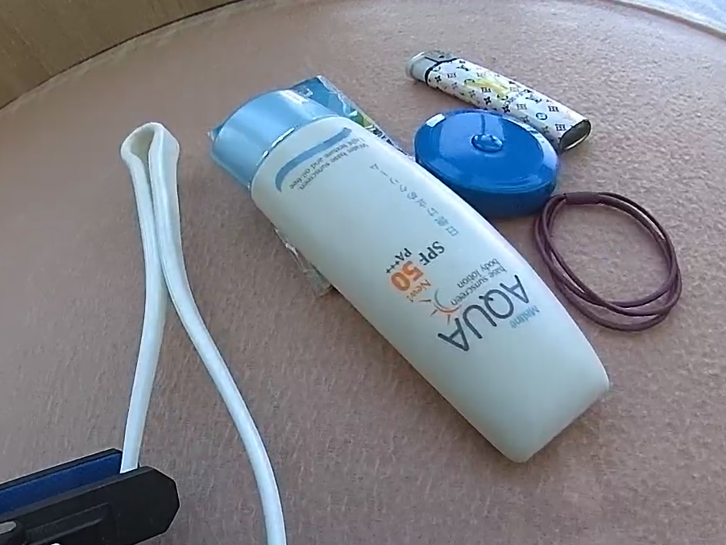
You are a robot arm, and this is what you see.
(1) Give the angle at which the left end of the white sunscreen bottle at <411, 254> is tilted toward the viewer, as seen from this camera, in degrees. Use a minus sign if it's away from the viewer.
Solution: -29
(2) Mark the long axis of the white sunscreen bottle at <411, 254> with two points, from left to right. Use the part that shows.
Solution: <233, 107> and <561, 431>
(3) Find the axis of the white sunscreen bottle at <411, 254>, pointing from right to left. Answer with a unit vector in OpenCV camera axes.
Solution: (-0.62, -0.66, 0.43)
